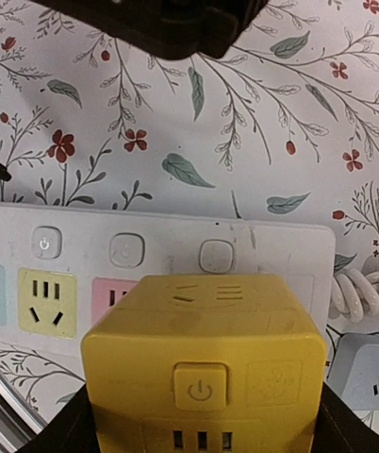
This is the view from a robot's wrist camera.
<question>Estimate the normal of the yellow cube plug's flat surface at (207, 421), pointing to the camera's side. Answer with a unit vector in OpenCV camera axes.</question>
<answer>[-0.08, 0.02, -1.00]</answer>
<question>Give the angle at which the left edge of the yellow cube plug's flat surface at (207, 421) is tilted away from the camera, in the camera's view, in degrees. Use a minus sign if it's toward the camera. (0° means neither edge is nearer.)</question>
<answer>2</answer>
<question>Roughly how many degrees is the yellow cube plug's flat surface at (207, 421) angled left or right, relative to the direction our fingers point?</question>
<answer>3 degrees left</answer>
